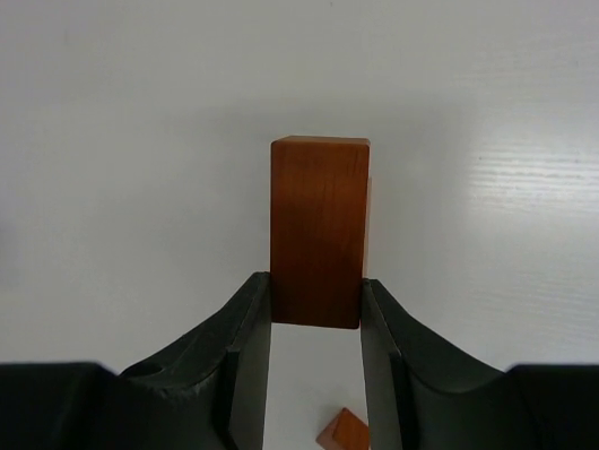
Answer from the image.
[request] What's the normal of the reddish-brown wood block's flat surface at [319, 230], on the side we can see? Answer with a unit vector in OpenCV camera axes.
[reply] (-0.16, 0.25, -0.96)
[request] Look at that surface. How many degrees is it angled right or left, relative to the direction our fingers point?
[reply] 8 degrees left
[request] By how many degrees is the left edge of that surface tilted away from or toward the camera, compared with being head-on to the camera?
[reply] 7 degrees away from the camera
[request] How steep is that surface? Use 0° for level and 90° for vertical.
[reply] 10 degrees
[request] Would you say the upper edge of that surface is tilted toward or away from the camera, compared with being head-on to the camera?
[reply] Toward the camera
